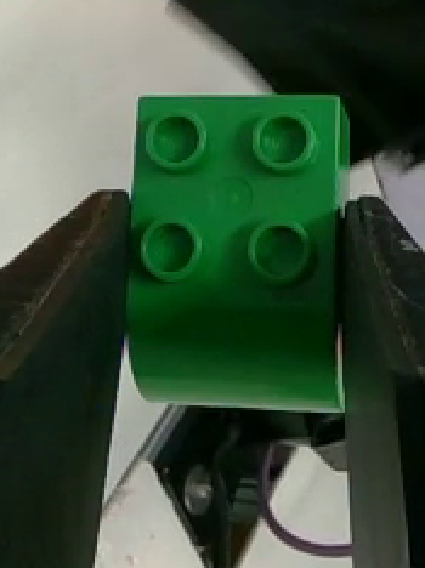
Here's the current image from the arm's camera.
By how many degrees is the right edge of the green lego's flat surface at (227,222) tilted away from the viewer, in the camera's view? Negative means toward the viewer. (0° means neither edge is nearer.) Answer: -6
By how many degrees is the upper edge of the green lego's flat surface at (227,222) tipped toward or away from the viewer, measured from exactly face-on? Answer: 5 degrees away
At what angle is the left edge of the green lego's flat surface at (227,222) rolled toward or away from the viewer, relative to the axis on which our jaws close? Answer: 3 degrees away
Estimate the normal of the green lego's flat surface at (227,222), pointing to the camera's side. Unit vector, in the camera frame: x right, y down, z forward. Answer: [-0.11, -0.03, -0.99]
